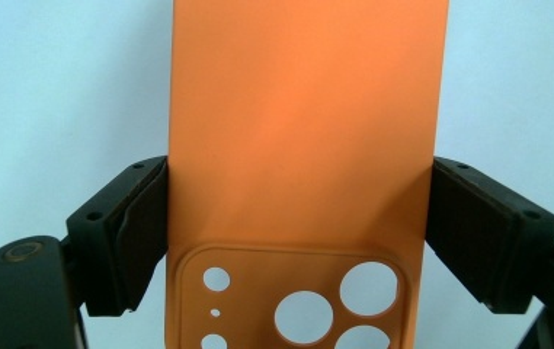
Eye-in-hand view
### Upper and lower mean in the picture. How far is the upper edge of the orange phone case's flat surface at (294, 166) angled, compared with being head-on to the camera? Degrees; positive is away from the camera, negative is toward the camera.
-3

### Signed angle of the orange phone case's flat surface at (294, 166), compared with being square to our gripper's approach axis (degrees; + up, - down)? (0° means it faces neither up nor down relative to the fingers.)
14

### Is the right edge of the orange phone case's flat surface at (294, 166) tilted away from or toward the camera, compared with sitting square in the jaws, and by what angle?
2° away

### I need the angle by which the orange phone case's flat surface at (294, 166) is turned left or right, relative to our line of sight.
5° right

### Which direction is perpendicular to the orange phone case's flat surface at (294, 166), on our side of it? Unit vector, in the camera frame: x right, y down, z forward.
x=0.03, y=0.08, z=-1.00

